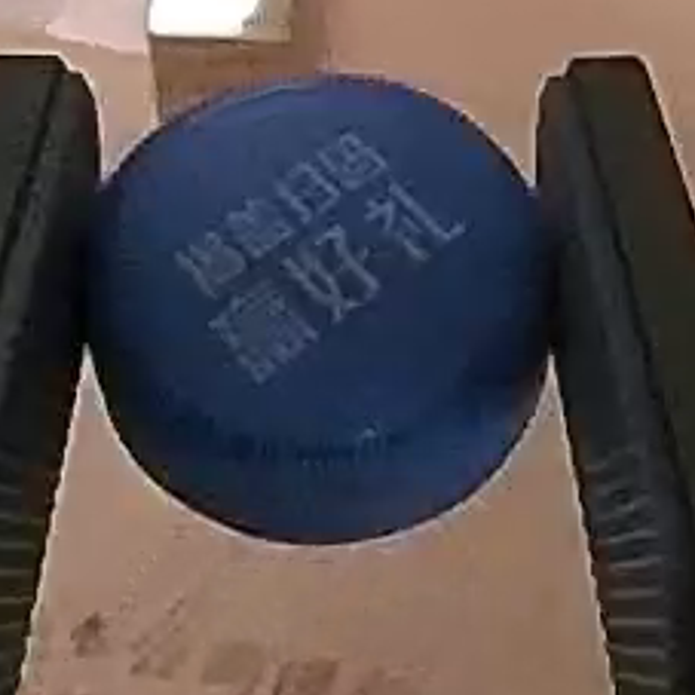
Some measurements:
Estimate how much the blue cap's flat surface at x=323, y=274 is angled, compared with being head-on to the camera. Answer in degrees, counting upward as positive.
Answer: 28
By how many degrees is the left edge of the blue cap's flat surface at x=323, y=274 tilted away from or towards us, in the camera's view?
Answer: Towards us by 3°
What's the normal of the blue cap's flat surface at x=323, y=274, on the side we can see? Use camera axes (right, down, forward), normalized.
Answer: [0.06, -0.43, -0.90]
